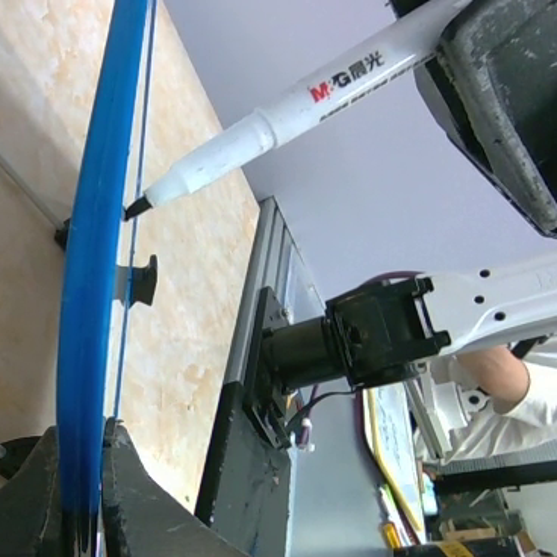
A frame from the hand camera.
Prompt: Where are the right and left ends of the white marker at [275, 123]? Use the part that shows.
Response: [471, 4] and [123, 214]

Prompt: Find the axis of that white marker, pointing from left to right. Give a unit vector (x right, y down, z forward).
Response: [0.86, -0.48, 0.16]

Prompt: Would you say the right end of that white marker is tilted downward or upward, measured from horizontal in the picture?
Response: Up

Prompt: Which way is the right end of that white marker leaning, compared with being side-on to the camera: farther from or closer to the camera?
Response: Farther

